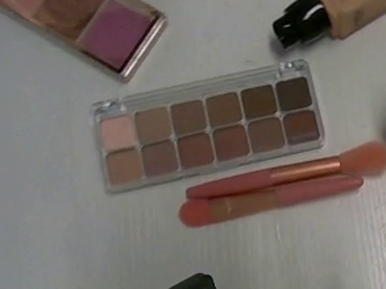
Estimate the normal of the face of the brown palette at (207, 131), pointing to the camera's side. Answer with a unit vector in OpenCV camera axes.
[-0.27, -0.28, -0.92]
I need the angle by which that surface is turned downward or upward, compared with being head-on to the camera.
18° up.
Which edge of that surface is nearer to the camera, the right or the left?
Right.
